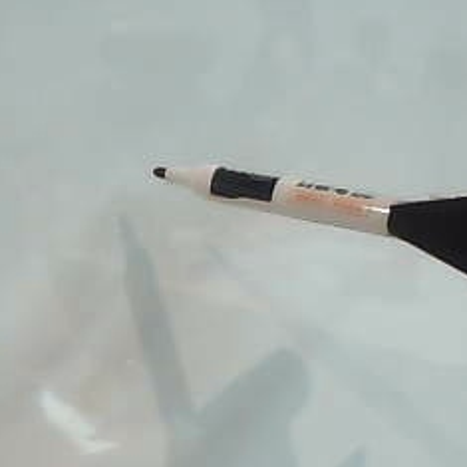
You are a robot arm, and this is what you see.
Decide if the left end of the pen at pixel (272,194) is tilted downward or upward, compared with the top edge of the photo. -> Upward
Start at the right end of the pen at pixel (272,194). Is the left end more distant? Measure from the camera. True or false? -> True
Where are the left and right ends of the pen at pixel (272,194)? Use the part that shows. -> (153,170) and (392,218)
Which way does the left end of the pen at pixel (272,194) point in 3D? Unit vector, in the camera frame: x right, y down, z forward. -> (-0.72, -0.18, 0.67)
